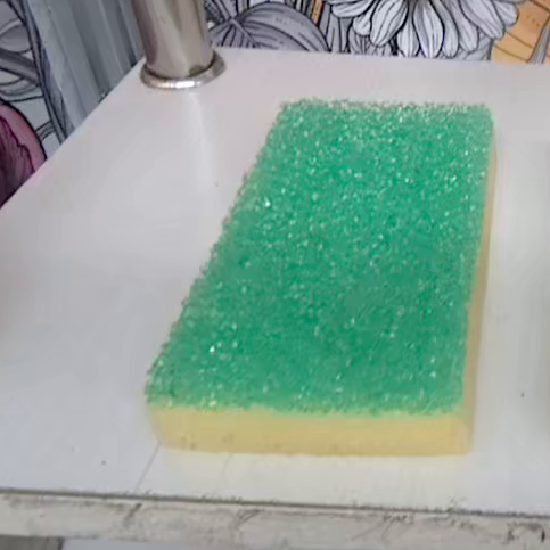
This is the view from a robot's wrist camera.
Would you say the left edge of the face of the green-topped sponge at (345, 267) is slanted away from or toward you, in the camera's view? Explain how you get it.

Normal (right, down, forward): [-0.16, -0.75, -0.64]
Result: away from me

